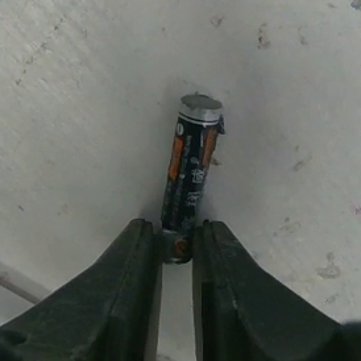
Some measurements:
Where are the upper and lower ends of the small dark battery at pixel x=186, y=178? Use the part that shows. x=204, y=95 and x=168, y=262
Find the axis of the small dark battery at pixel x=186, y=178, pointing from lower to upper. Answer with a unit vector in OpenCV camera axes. (0.19, -0.87, -0.45)
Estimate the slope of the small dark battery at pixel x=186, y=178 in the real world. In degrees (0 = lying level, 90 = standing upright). 2°
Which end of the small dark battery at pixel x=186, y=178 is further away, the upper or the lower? lower
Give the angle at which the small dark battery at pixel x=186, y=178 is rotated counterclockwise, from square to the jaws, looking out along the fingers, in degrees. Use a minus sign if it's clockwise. -12
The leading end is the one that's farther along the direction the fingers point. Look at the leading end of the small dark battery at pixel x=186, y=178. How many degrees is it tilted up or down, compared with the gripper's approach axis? 65° up
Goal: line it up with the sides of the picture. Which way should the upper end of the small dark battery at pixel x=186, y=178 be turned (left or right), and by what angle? turn it 12° left
